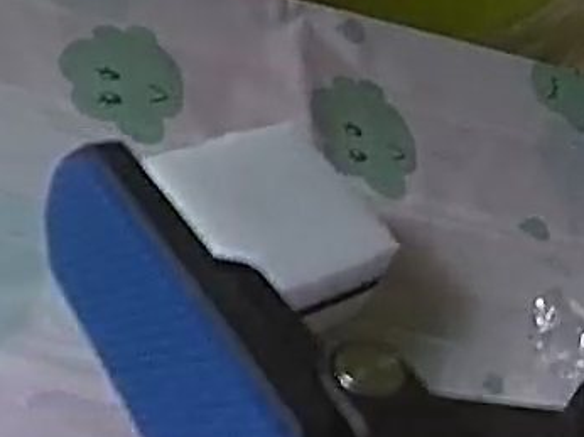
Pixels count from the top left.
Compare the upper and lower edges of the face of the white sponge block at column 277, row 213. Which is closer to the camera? Lower.
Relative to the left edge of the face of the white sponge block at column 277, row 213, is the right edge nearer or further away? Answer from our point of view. Further away.
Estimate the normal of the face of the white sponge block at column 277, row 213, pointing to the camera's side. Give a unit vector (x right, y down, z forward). [0.39, -0.72, -0.57]
